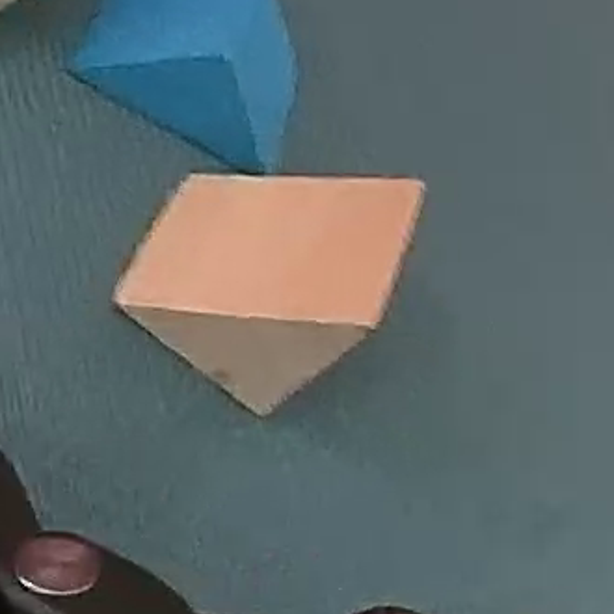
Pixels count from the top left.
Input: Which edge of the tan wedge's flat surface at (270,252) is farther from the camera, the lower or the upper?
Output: upper
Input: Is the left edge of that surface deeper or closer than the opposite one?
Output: deeper
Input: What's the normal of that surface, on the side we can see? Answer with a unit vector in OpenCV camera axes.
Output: [-0.20, -0.70, -0.68]
